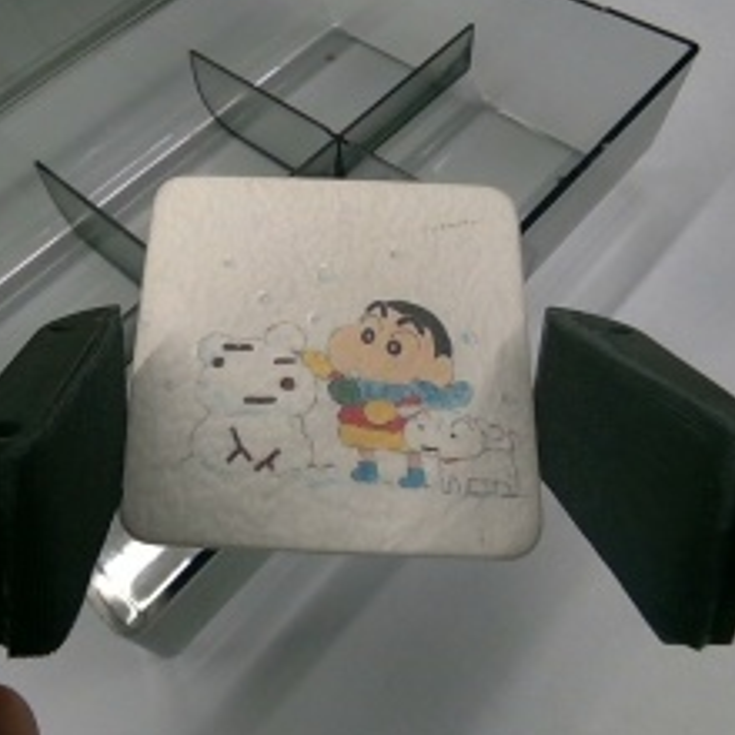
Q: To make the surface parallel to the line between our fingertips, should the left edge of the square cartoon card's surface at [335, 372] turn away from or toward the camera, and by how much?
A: turn it 1 deg toward the camera
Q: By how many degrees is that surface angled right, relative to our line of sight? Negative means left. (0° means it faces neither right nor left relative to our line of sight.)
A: 3
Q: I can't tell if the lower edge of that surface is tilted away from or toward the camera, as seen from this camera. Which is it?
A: toward the camera
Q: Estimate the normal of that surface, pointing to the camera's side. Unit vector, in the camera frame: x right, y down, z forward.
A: x=0.09, y=-0.34, z=-0.94
